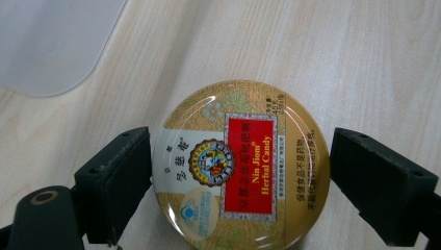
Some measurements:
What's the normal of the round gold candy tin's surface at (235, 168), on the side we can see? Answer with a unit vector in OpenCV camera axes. [0.01, -0.19, -0.98]
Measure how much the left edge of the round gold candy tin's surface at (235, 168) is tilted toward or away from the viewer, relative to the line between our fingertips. 0°
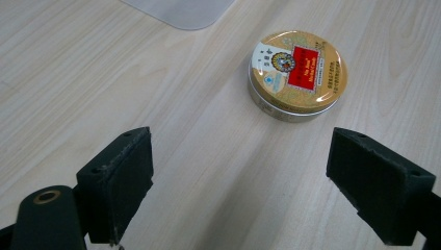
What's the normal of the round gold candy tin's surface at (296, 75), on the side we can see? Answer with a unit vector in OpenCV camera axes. [0.04, -0.40, -0.91]
